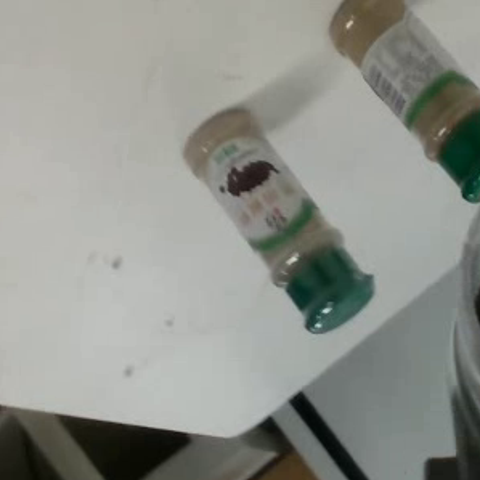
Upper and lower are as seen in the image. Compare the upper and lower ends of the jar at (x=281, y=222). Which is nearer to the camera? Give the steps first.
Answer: Ends: upper (x=206, y=121); lower (x=352, y=317)
Axis, lower to upper (right, down, forward): x=-0.53, y=-0.75, z=0.40
Result: Lower
